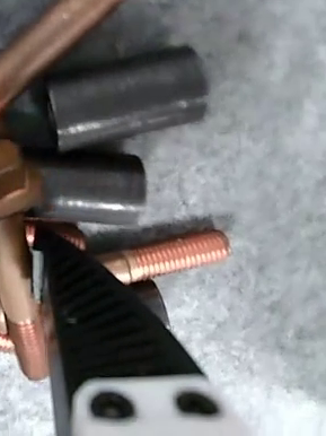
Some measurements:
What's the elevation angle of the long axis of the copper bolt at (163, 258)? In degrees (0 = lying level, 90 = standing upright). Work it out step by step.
Ends: right (228, 241); left (101, 273)
Axis, left to right (right, down, forward): x=0.90, y=-0.25, z=0.37
Up: x=0.32, y=0.52, z=-0.79
Result: 7 degrees.
